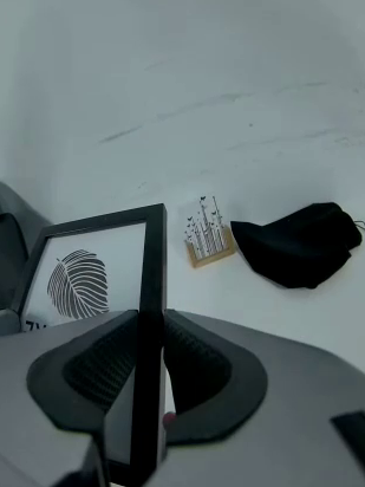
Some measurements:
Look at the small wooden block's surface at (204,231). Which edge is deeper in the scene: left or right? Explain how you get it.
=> Normal (right, down, forward): (0.20, 0.28, -0.94)
Result: the right edge
